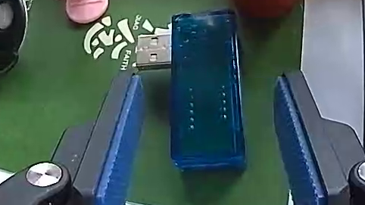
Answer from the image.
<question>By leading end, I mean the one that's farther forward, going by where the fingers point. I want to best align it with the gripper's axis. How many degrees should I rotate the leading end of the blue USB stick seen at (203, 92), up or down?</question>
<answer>Turn it down by 35°</answer>
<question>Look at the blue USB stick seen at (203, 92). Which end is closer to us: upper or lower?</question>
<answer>Lower</answer>
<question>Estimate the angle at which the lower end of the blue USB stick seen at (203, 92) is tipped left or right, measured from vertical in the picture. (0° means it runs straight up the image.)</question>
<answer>Right by 4°</answer>
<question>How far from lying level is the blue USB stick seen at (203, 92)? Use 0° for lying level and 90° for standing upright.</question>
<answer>1°</answer>
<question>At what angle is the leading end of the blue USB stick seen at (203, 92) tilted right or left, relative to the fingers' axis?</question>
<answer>Left by 4°</answer>
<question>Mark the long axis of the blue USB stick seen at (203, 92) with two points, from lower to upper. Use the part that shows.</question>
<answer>(209, 173) and (198, 11)</answer>
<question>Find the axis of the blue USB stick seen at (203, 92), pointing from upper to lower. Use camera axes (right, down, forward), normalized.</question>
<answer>[0.04, 0.91, -0.41]</answer>
